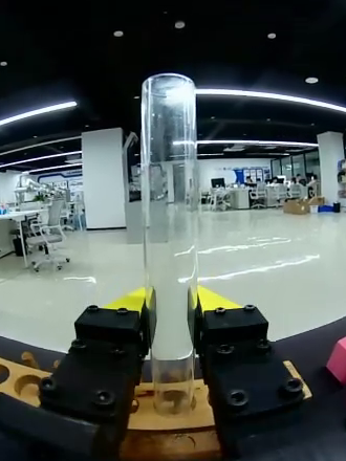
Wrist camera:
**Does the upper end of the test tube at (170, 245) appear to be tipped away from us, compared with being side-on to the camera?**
no

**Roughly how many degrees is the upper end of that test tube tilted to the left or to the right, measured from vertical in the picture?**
to the left by 1 degree

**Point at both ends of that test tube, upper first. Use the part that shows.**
(169, 73) and (174, 414)

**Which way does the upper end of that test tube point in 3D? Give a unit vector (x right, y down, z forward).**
x=-0.01, y=-0.99, z=-0.10

